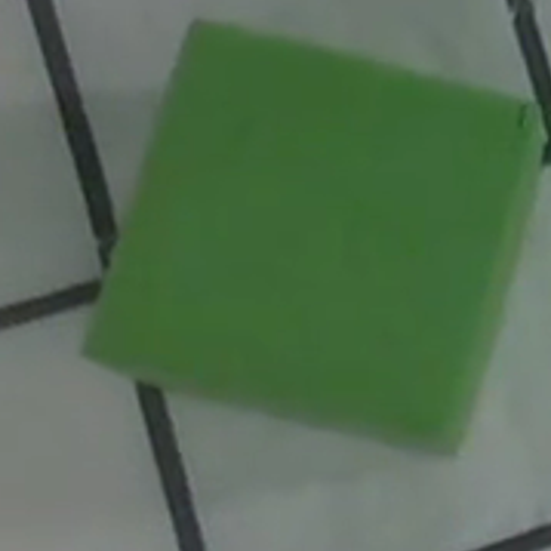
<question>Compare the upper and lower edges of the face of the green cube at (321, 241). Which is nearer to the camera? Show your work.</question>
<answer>Normal (right, down, forward): [-0.08, -0.13, -0.99]
Result: Lower.</answer>
